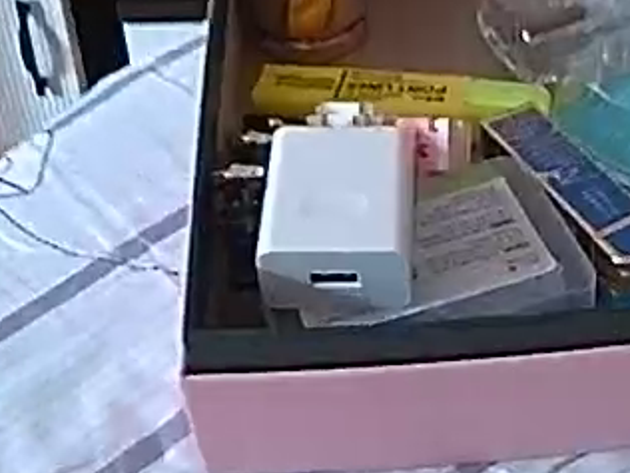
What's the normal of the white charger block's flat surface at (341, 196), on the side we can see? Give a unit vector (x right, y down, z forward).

[-0.12, -0.67, -0.73]

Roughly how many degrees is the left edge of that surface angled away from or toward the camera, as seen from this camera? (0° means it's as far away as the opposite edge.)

8° away.

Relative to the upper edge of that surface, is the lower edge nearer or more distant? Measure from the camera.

Nearer.

